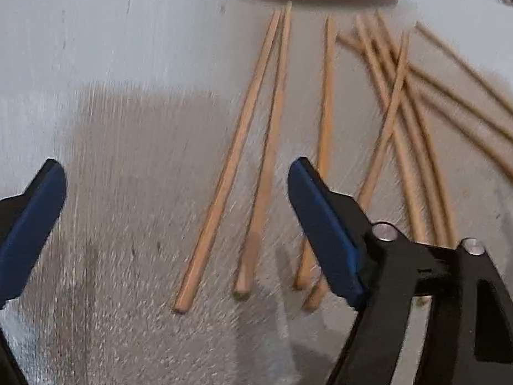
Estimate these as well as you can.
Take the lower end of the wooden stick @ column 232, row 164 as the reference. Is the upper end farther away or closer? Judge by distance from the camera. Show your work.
Ends: upper column 275, row 10; lower column 177, row 312
Axis, lower to upper (right, down, forward): [0.20, -0.83, 0.52]
Result: Farther away.
